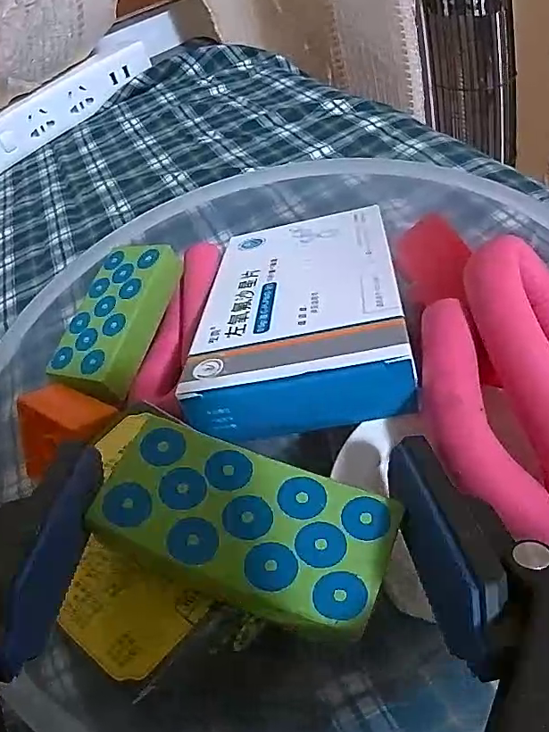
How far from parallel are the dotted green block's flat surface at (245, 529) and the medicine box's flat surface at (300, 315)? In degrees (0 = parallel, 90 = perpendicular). 23 degrees.
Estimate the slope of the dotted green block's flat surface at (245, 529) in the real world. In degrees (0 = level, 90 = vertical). 13 degrees.
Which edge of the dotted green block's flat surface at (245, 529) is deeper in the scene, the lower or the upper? Upper.
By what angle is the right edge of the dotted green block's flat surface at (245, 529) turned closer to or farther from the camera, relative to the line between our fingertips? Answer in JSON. {"direction": "closer", "degrees": 3}
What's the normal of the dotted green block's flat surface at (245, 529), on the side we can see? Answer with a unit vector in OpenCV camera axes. [-0.01, -0.59, -0.81]
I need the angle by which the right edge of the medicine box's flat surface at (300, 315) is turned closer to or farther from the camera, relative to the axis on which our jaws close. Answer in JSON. {"direction": "closer", "degrees": 18}
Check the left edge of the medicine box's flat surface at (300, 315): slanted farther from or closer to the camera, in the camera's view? Farther.
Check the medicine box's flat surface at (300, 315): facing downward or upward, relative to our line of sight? Up.
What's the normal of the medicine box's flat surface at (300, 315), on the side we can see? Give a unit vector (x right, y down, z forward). [-0.29, -0.77, -0.57]
